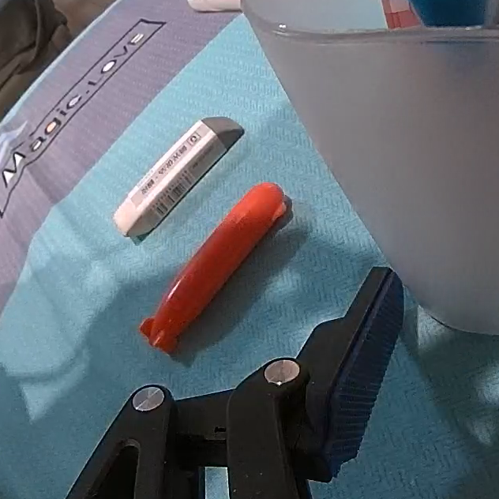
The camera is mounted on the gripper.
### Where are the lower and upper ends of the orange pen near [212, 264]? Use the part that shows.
[151, 345] and [278, 186]

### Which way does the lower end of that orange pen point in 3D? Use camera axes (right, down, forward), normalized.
(-0.65, 0.75, -0.07)

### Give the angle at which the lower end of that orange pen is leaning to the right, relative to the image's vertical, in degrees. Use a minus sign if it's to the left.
-39

